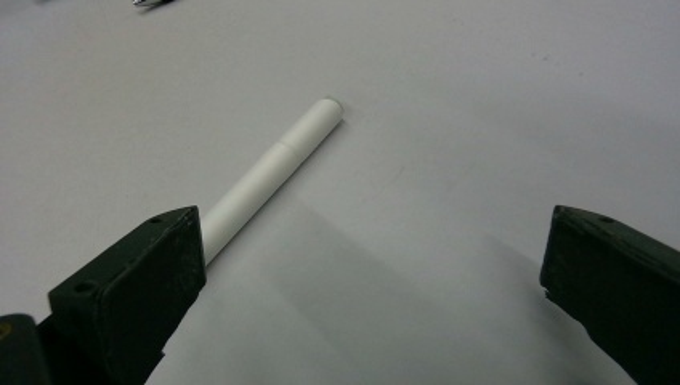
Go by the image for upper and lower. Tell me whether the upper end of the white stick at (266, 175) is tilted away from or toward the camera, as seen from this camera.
Away
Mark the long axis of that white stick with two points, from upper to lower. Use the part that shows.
(336, 102) and (193, 253)
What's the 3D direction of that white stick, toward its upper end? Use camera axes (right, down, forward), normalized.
(0.62, -0.73, 0.28)
